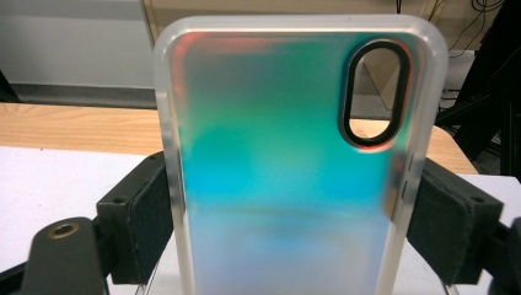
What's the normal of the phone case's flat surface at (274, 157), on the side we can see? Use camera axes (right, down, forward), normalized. [-0.01, 0.39, -0.92]
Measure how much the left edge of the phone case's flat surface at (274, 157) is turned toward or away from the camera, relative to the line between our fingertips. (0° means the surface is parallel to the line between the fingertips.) 1° away from the camera
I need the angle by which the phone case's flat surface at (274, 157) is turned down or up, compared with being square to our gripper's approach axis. 6° down
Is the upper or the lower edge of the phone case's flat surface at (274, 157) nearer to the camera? the upper edge
